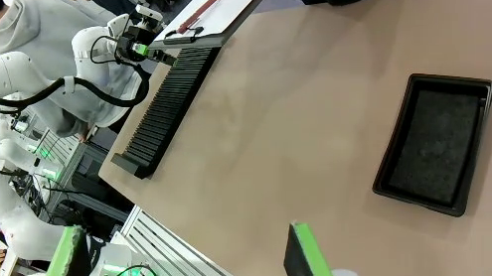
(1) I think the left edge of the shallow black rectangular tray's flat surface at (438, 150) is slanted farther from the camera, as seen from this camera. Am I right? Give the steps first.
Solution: Normal (right, down, forward): (-0.61, -0.45, -0.65)
Result: Yes.
